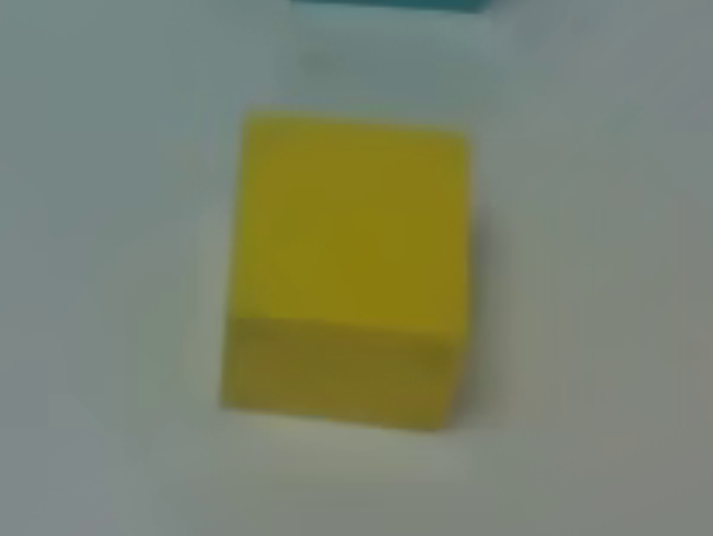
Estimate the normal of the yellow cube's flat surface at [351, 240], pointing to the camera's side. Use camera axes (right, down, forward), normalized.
(0.11, -0.46, -0.88)
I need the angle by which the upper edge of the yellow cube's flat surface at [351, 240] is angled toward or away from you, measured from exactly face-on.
28° away
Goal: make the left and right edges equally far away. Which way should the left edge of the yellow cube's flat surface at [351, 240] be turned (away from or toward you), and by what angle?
Turn it 7° away from me
